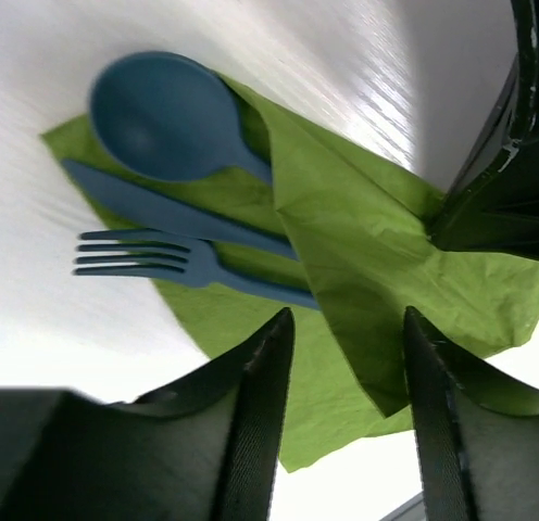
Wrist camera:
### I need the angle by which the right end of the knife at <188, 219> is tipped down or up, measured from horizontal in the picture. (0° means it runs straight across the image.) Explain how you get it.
Ends: right <298, 254>; left <55, 177>
Result: Down by 18 degrees.

